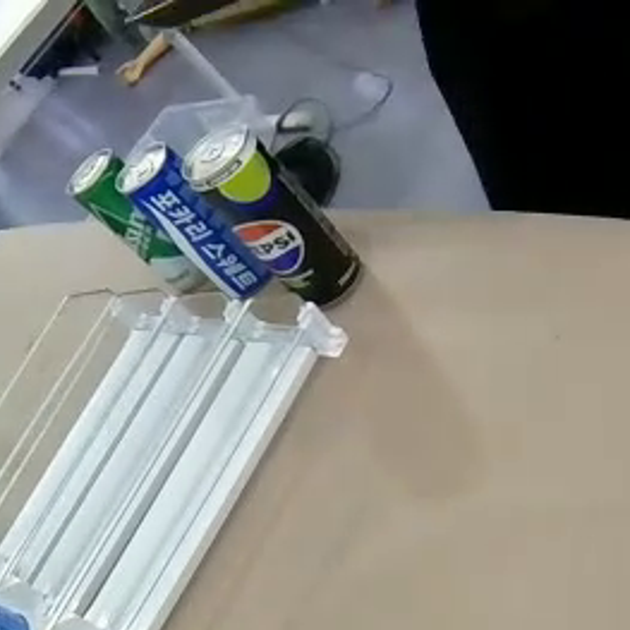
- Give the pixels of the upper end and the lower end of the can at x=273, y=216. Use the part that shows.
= x=202, y=139 and x=341, y=296
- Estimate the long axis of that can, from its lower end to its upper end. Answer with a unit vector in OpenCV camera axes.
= x=-0.54, y=-0.63, z=-0.56
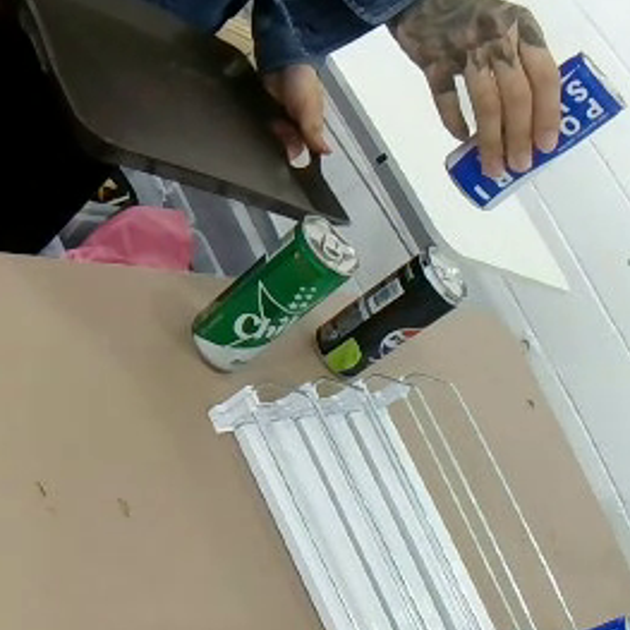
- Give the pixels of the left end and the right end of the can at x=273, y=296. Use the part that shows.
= x=203, y=355 and x=344, y=237
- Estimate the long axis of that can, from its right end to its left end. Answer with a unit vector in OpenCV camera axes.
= x=-0.68, y=0.54, z=0.49
